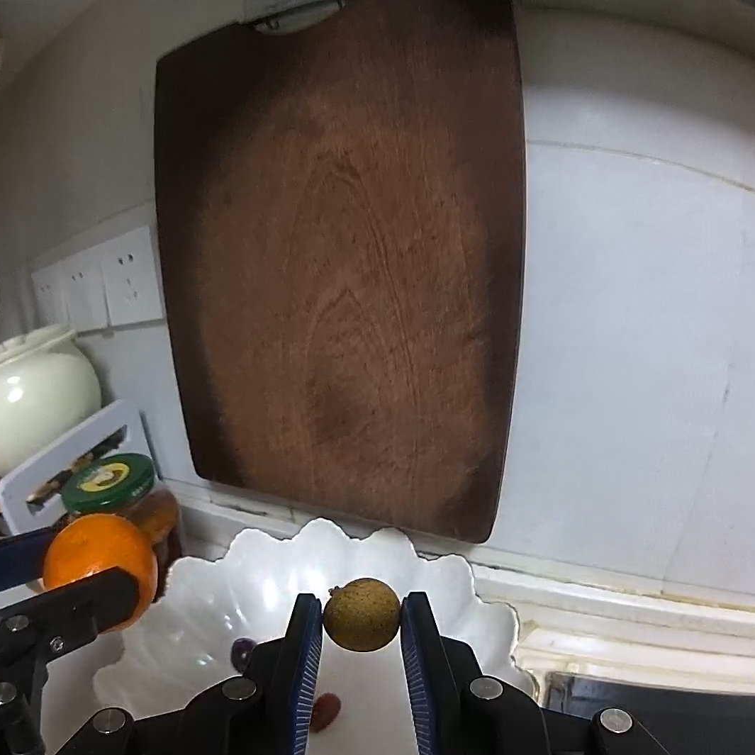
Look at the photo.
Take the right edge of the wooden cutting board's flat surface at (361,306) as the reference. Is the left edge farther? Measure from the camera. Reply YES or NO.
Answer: YES
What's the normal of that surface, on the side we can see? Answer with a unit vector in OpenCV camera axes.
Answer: x=-0.37, y=0.28, z=-0.89
